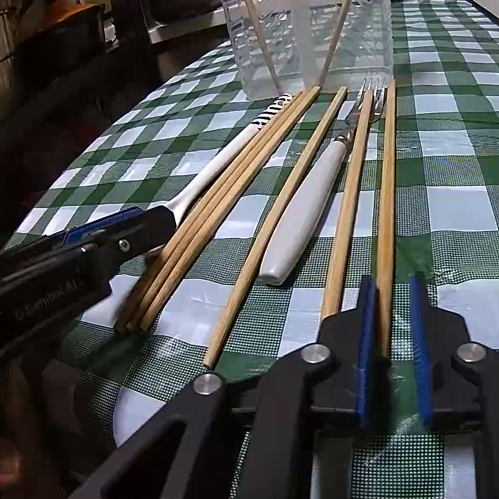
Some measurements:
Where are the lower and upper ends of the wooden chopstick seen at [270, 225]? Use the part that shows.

[207, 367] and [346, 87]

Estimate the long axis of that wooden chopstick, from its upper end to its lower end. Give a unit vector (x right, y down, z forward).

x=-0.38, y=0.74, z=-0.56

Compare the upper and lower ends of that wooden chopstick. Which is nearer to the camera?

the lower end

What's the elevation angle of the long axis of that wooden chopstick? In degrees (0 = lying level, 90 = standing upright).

0°

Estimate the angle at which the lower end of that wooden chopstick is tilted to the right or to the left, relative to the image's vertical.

to the left by 26°

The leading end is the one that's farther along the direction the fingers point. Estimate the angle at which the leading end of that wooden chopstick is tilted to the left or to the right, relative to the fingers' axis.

to the right by 7°

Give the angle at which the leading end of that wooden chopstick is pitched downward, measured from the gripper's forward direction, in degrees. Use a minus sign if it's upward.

-26

